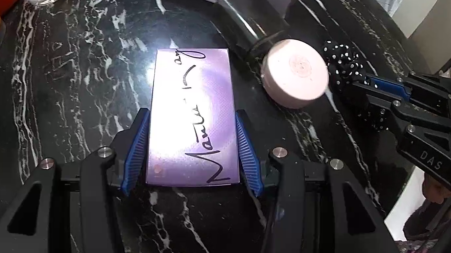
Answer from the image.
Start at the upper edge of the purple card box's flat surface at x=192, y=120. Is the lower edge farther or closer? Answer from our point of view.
closer

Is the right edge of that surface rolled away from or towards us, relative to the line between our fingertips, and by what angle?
away from us by 1°

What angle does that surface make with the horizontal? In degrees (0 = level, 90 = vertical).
1°

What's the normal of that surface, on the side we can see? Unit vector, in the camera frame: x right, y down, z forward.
x=0.18, y=-0.26, z=-0.95

